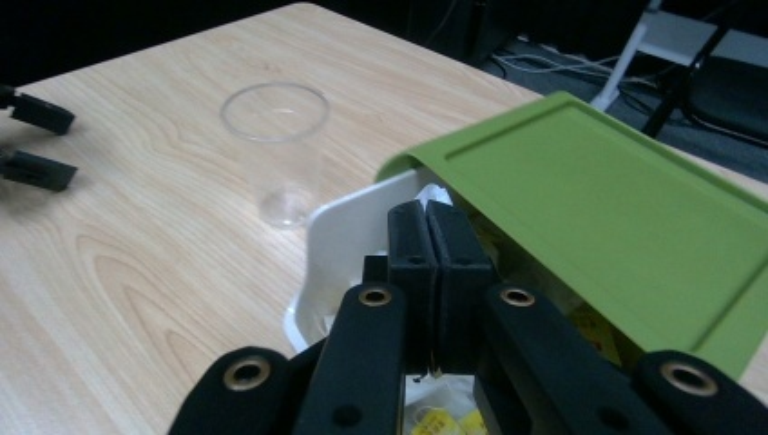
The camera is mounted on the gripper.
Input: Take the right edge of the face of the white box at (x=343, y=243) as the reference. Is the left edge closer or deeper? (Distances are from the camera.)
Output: Closer
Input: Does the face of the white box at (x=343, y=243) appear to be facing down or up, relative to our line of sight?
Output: Down
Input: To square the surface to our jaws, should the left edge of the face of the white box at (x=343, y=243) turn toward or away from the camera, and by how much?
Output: Turn it away from the camera by 31 degrees
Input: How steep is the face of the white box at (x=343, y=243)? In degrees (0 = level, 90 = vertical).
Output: 87 degrees
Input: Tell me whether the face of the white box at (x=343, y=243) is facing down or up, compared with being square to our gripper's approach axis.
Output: Down
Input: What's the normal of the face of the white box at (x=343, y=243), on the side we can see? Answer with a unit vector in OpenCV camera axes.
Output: [0.52, 0.61, -0.60]
